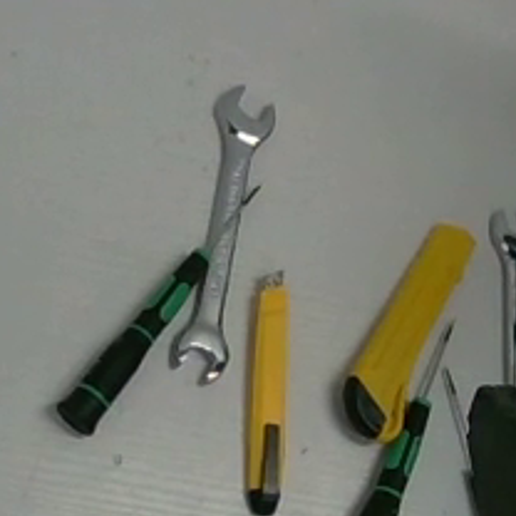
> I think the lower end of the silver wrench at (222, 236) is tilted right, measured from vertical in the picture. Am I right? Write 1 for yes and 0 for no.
0
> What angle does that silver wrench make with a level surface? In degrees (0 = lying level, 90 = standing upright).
1°.
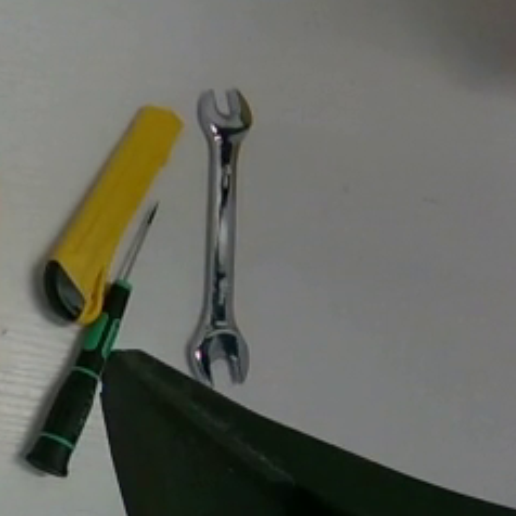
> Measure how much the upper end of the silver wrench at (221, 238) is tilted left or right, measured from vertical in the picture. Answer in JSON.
{"direction": "right", "degrees": 2}
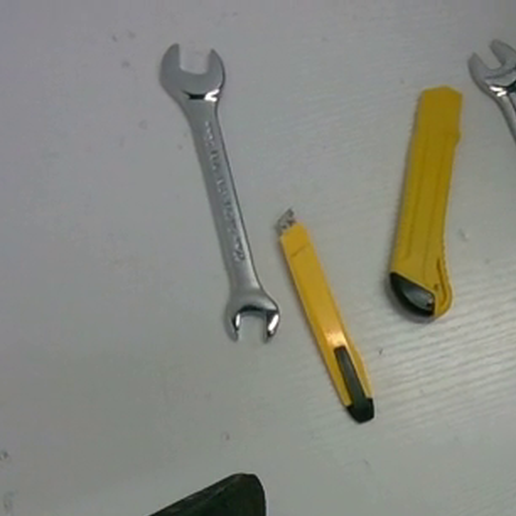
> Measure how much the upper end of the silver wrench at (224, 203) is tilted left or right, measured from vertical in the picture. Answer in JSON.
{"direction": "left", "degrees": 14}
